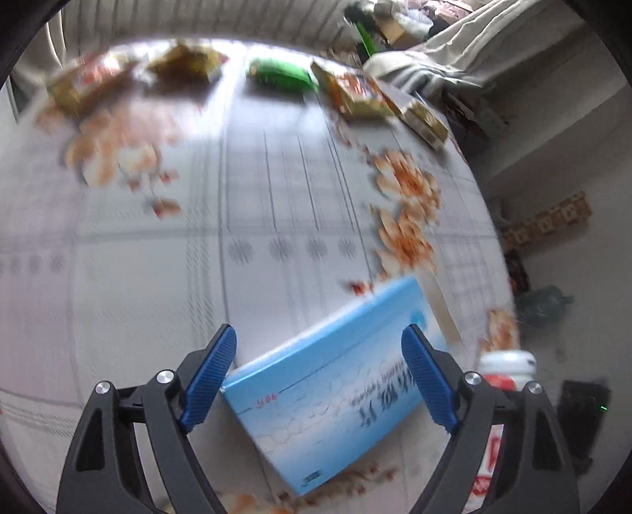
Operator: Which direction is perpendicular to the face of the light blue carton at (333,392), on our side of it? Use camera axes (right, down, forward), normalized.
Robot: x=0.40, y=-0.33, z=-0.85
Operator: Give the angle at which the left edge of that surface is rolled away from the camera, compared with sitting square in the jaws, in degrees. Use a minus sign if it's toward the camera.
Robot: -23
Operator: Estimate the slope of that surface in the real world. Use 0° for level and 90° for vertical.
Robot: 0 degrees.
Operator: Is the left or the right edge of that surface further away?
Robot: Right.
